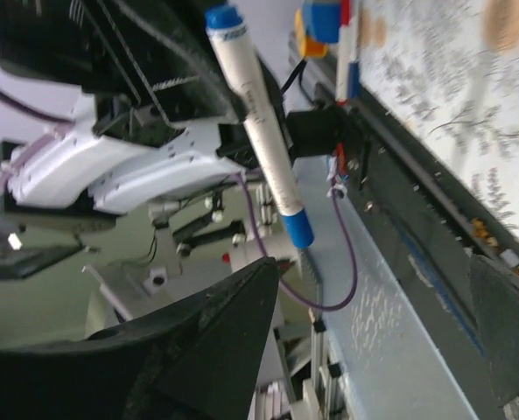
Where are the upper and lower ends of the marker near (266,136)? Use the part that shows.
(219,6) and (306,247)
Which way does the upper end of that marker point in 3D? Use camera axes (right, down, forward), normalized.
[-0.31, -0.71, -0.63]
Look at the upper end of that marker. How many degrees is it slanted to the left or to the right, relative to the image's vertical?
To the left by 20°.
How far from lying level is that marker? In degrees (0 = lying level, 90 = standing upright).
15°.
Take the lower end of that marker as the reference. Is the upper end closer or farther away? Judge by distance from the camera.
Closer.
